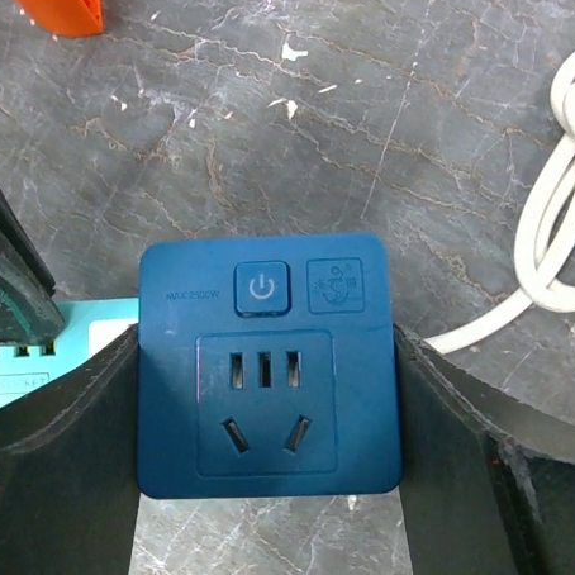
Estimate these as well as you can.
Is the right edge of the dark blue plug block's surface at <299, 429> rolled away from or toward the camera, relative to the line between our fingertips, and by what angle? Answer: 1° toward
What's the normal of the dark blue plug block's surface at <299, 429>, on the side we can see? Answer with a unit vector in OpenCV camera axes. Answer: x=0.00, y=-0.10, z=-0.99
